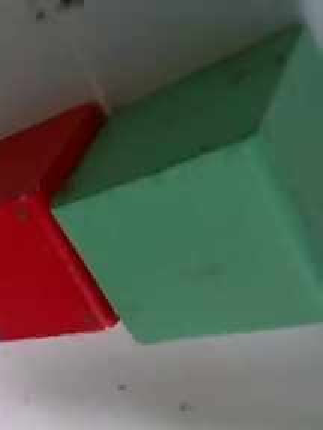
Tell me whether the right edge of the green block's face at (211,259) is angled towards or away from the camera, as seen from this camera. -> towards
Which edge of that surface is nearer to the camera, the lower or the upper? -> upper
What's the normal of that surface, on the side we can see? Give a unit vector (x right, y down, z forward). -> x=-0.23, y=0.58, z=-0.79
